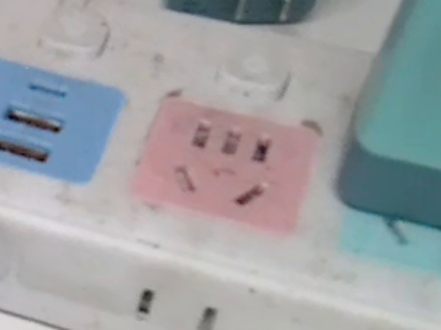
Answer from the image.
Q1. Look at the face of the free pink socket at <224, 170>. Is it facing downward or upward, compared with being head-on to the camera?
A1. upward

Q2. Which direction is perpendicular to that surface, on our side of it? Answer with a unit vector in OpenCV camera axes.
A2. x=0.21, y=-0.77, z=-0.60

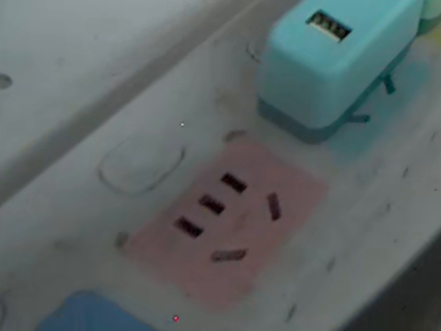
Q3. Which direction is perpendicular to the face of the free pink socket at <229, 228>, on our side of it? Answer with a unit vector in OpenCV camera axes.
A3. x=-0.04, y=-0.39, z=-0.92

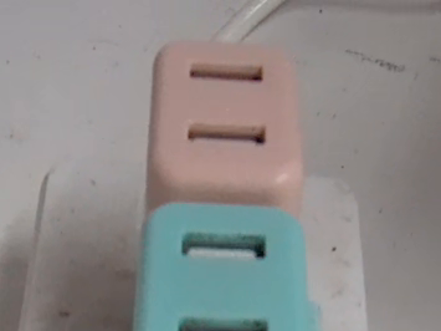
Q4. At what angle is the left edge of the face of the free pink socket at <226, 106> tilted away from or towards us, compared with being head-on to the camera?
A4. towards us by 5 degrees

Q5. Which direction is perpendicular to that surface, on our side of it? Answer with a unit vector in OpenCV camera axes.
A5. x=0.04, y=-0.84, z=-0.54

